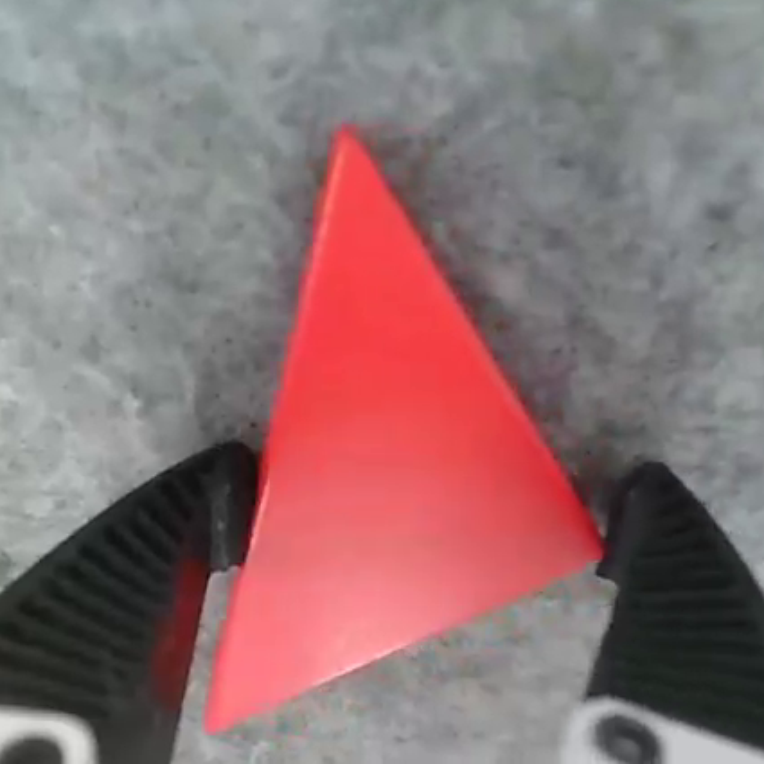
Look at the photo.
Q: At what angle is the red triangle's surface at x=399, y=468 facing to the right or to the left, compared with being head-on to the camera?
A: 6 degrees right
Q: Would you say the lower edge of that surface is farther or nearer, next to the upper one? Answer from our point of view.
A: farther
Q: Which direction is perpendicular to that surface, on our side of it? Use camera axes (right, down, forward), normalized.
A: x=0.07, y=0.44, z=-0.90
